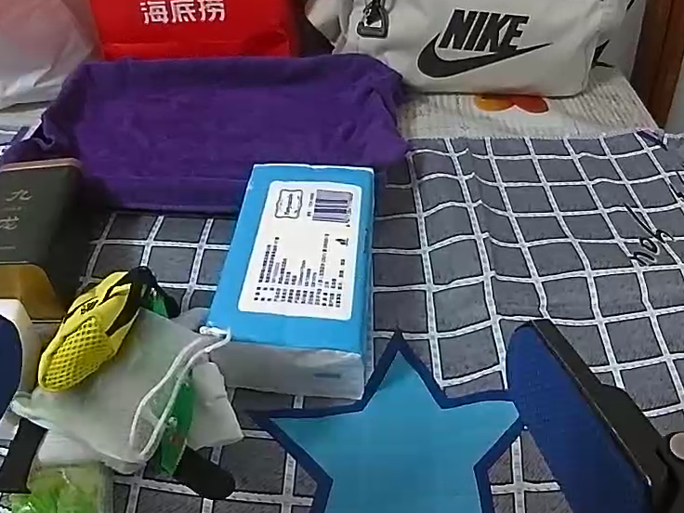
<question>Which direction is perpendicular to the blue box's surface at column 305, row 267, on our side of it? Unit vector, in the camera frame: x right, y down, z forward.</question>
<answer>[0.01, -0.67, -0.74]</answer>
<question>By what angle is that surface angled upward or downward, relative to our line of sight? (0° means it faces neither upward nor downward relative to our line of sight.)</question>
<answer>41 deg upward</answer>
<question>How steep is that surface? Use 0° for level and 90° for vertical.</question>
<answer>2 deg</answer>
